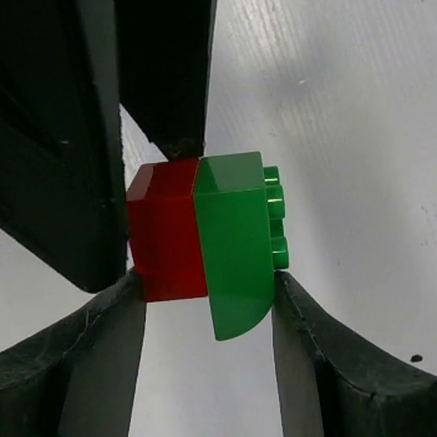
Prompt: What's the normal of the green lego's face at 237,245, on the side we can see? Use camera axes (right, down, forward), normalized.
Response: x=-0.02, y=0.36, z=-0.93

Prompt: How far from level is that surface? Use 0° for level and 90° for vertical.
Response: 17°

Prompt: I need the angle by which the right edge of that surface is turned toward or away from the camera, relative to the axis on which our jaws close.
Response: 0°

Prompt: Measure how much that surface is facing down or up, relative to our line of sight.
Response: 24° down

